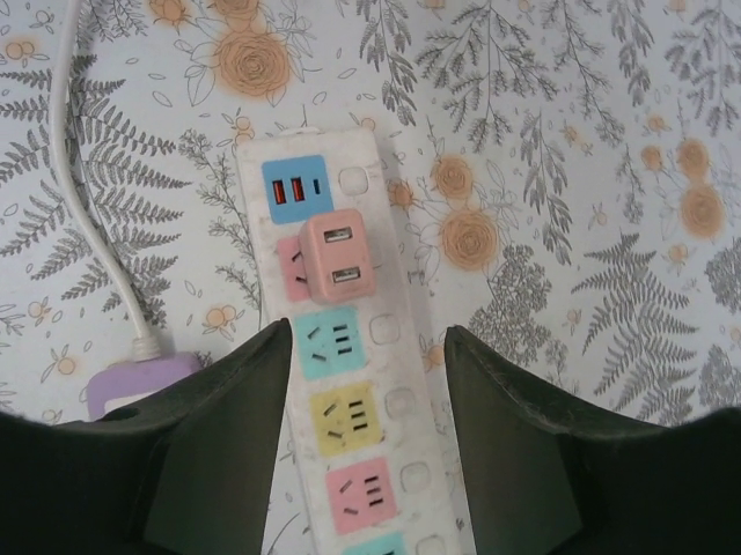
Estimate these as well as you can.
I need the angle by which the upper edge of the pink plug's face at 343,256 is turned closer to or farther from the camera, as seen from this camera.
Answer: 5 degrees farther
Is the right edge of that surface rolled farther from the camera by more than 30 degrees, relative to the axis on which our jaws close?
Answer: No
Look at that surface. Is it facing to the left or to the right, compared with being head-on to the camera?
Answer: Right
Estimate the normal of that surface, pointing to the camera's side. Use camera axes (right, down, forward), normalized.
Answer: x=0.25, y=-0.05, z=-0.97
